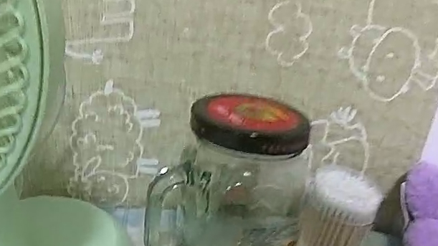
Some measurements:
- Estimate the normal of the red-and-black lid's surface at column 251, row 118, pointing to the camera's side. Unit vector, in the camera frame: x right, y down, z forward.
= x=0.10, y=-0.90, z=-0.42
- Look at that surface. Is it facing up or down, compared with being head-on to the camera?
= Up.
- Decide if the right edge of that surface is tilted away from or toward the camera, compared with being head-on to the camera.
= Away from the camera.
